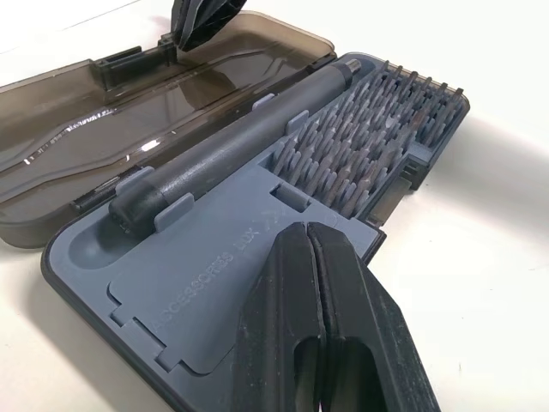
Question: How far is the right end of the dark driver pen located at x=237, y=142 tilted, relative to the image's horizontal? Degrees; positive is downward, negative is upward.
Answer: -33

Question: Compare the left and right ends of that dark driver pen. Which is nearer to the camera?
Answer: The left end

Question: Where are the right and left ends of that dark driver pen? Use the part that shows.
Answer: x=359, y=62 and x=116, y=222

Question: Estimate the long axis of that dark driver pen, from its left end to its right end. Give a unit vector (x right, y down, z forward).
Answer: (0.60, -0.55, 0.58)

